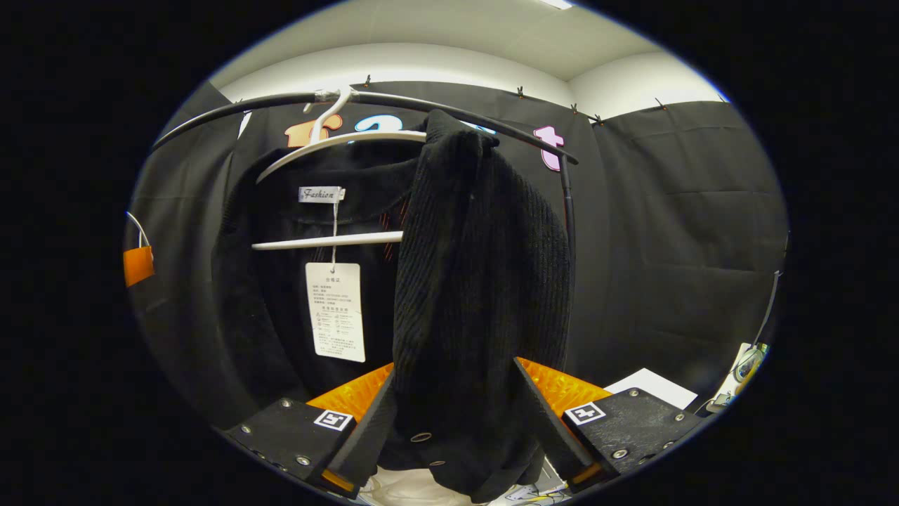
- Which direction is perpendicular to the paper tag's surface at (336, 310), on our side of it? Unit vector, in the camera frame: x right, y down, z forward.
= x=0.00, y=0.02, z=-1.00
